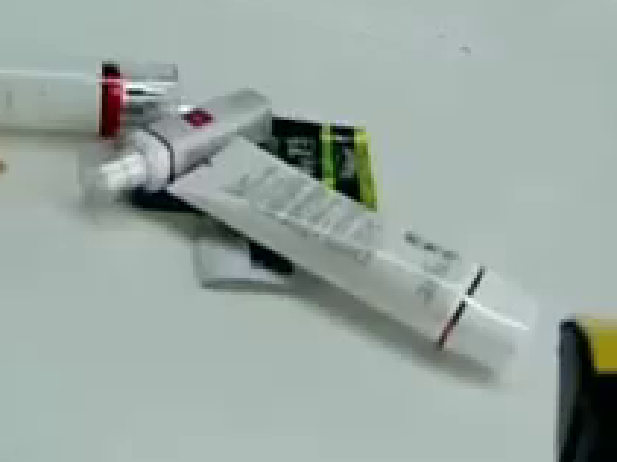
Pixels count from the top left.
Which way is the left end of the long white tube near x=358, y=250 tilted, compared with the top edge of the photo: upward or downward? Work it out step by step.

Ends: left x=189, y=147; right x=528, y=346
Result: Up

